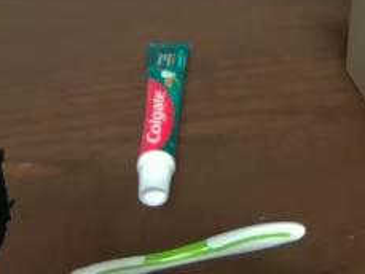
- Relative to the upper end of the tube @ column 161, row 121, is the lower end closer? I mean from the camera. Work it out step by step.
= Ends: lower column 152, row 206; upper column 169, row 42
Axis, upper to lower (right, down, forward): (-0.03, 0.69, -0.72)
Result: Yes.
